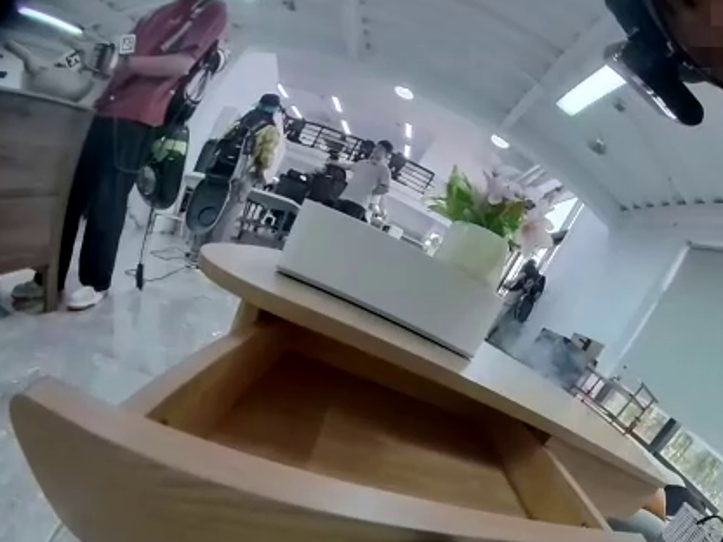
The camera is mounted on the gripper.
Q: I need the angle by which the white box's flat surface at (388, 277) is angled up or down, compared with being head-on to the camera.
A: 0°
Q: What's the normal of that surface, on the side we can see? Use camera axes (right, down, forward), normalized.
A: [-0.15, -0.03, -0.99]
